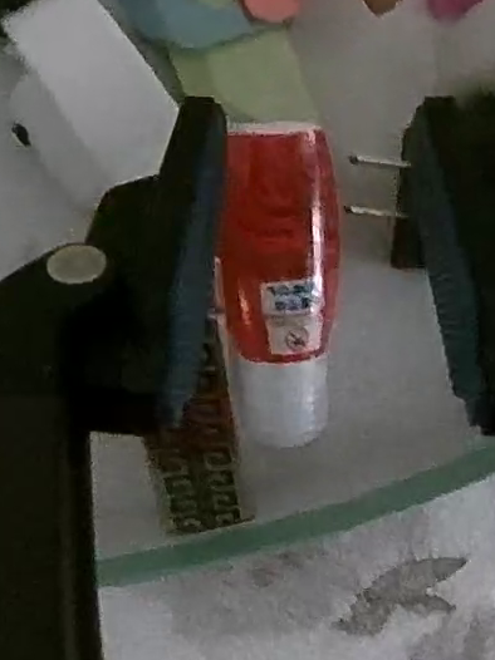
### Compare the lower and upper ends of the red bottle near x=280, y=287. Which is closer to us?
upper

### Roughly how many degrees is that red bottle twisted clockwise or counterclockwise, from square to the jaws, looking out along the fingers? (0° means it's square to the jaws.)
CW by 1°

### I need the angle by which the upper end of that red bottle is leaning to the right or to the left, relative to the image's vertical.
right by 1°

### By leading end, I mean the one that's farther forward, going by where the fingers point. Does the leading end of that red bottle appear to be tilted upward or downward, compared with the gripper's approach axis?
up

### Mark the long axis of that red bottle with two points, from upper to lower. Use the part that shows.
x=282, y=125 and x=279, y=447

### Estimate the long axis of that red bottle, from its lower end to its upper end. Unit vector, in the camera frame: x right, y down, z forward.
(0.01, -0.93, -0.36)

